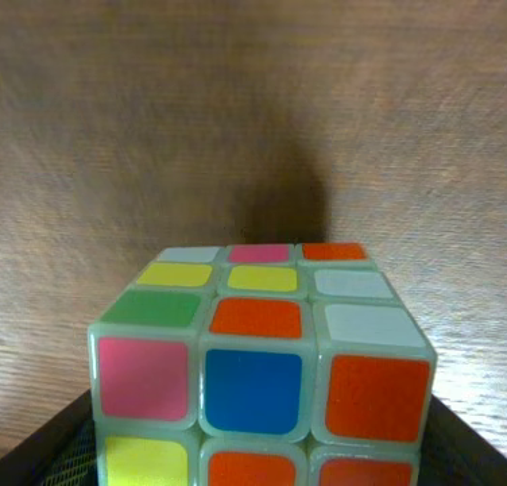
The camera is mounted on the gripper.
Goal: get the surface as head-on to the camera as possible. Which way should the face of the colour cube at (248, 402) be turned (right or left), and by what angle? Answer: turn it 4° right
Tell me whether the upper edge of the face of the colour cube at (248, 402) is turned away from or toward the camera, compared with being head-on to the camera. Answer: toward
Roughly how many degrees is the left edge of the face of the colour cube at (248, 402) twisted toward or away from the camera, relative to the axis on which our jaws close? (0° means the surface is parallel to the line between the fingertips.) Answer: 4° away
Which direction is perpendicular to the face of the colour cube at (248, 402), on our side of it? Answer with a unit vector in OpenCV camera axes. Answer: [-0.05, 0.25, -0.97]
